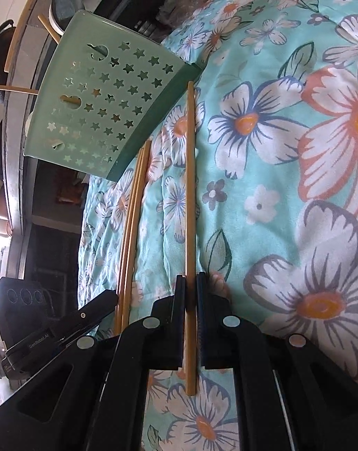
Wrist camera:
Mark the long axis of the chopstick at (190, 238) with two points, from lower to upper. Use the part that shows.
(190, 395) and (190, 81)
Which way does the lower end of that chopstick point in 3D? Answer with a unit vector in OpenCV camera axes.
(-0.02, 0.97, -0.25)
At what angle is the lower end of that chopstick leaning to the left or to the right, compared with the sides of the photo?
0°.
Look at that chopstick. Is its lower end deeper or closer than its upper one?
Closer.
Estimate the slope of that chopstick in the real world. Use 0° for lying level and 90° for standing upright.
0°.
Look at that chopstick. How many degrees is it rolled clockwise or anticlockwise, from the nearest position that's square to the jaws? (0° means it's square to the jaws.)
0°.
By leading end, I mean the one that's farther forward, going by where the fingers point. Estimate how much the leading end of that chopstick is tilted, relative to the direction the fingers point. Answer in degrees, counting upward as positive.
62
